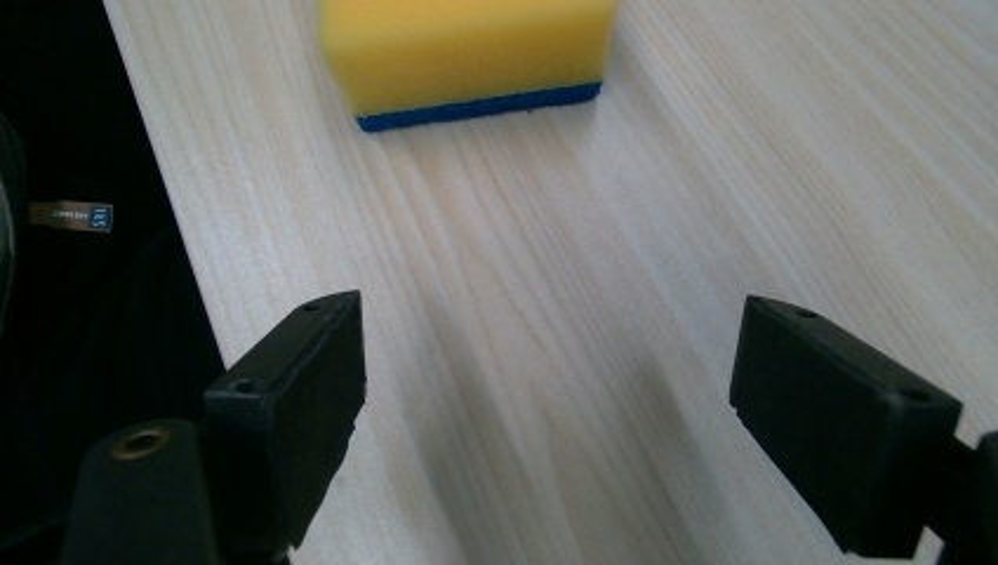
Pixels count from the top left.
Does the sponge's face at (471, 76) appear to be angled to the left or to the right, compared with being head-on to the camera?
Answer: To the right
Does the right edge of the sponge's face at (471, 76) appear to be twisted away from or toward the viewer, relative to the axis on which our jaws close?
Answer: Away from the viewer
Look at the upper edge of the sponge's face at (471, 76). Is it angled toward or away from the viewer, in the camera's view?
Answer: Toward the viewer
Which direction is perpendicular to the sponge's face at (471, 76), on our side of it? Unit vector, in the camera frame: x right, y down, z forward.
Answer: x=0.14, y=0.94, z=-0.31
